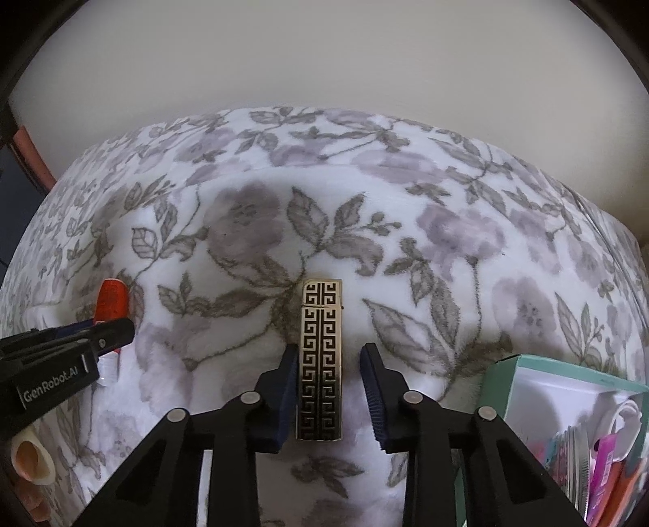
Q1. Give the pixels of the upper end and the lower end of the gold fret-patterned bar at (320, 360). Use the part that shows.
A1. (323, 279) and (316, 440)

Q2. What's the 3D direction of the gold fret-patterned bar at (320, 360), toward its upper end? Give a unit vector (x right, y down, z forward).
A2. [0.04, -0.89, 0.46]

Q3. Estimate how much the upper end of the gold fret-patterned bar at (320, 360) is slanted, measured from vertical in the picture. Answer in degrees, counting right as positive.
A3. 2

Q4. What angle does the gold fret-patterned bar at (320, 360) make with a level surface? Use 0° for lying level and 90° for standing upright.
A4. 3 deg

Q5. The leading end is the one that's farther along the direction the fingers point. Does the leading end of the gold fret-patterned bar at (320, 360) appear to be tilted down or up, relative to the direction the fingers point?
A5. up

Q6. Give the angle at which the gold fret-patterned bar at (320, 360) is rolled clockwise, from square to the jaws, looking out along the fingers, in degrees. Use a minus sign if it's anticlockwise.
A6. 2

